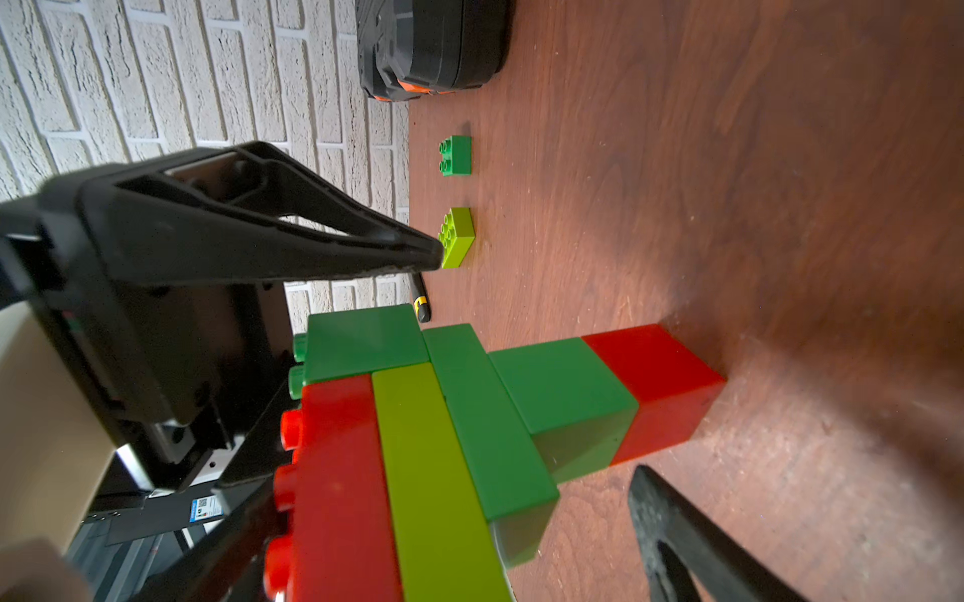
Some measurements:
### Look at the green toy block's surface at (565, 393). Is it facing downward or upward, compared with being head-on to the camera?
upward

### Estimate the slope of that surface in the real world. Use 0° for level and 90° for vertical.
89°

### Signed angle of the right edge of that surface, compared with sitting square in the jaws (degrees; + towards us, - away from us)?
-5

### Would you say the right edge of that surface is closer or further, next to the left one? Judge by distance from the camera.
further

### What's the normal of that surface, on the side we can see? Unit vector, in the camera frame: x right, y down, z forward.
x=0.11, y=-0.84, z=-0.52

